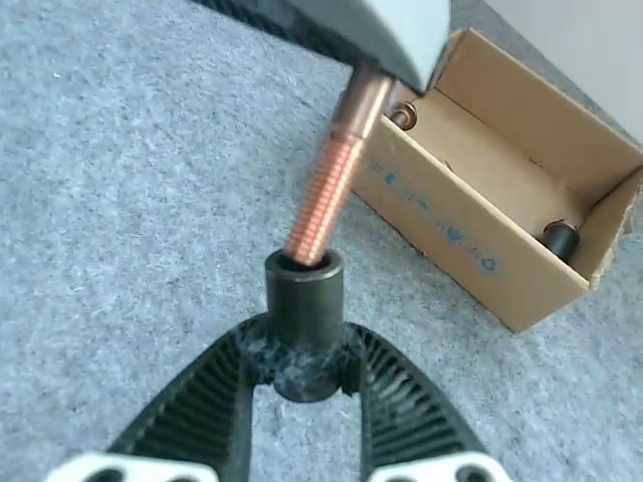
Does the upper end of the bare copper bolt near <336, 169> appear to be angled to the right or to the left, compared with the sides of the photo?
Right.
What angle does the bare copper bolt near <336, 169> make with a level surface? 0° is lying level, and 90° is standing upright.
45°.
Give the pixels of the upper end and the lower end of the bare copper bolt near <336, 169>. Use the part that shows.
<376, 68> and <298, 262>
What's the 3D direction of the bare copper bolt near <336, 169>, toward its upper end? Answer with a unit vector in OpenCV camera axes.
x=0.37, y=-0.92, z=-0.12
